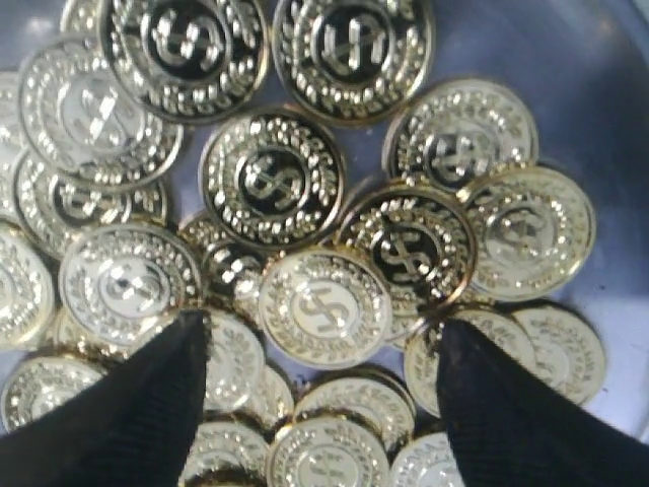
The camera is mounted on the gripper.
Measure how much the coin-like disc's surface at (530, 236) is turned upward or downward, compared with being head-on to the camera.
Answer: 22° down
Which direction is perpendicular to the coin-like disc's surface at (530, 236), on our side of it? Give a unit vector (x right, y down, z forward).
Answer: x=-0.03, y=0.37, z=-0.93
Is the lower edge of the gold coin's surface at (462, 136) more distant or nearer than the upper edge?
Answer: more distant
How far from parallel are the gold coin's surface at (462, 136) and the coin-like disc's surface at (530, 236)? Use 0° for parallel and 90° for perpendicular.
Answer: 1°
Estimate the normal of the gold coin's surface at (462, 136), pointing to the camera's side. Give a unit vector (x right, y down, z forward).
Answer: x=-0.04, y=0.38, z=-0.92
